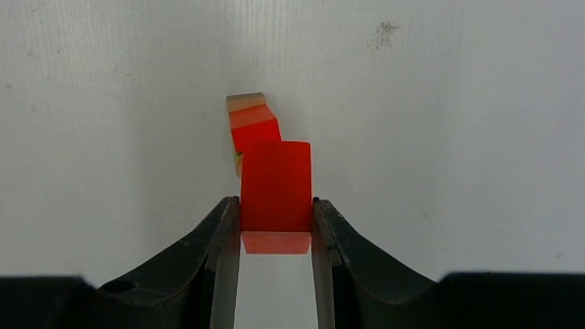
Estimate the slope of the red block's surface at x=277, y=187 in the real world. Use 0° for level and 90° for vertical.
36 degrees
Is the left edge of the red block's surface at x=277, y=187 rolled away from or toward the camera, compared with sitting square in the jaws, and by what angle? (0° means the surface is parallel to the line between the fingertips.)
toward by 5 degrees
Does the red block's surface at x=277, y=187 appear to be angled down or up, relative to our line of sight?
up
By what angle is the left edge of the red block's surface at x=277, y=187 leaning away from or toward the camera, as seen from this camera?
toward by 4 degrees
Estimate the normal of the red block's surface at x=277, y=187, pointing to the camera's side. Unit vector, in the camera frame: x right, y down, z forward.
(0.10, -0.32, -0.94)
